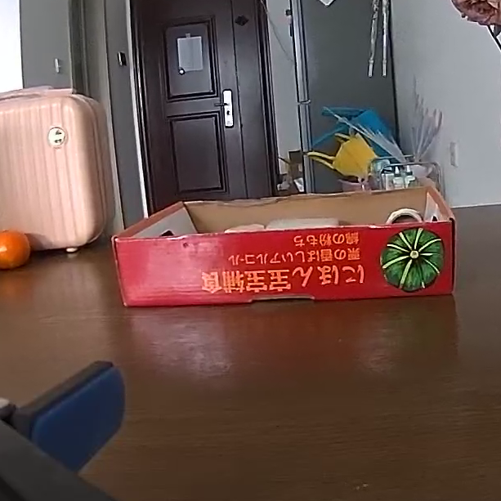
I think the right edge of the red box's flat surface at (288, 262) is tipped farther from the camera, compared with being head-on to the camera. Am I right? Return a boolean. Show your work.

Normal (right, down, forward): x=-0.19, y=0.28, z=-0.94
Result: False

